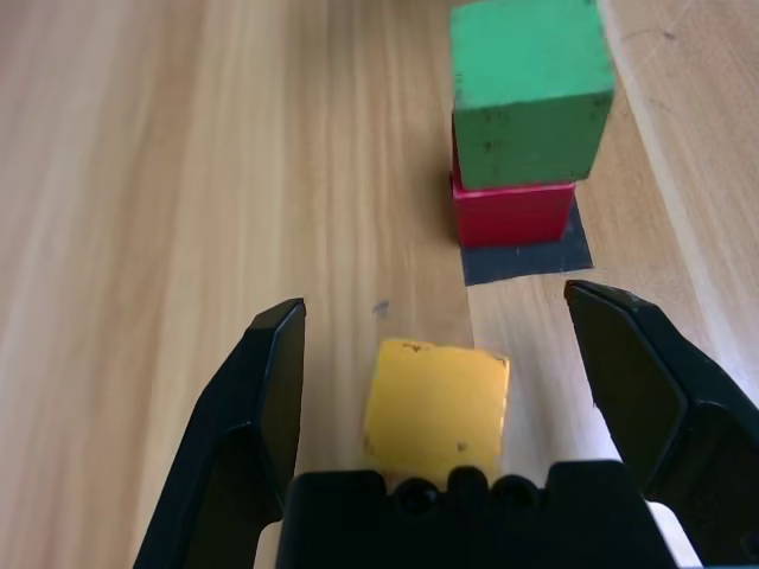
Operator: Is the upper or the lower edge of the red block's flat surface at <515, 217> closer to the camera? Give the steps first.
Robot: Normal (right, down, forward): x=-0.02, y=0.93, z=-0.37
Result: the upper edge
